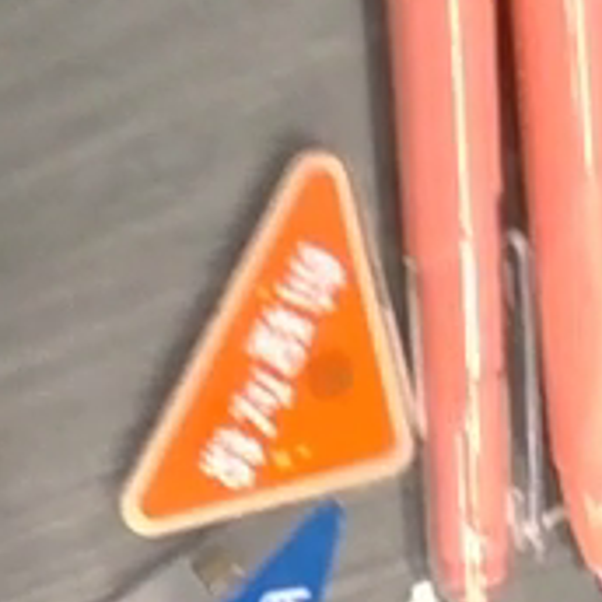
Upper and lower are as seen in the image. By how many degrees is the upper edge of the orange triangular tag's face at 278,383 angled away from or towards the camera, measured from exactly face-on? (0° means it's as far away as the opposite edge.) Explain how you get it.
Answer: Normal (right, down, forward): [-0.28, 0.02, -0.96]
Result: 4° towards the camera.
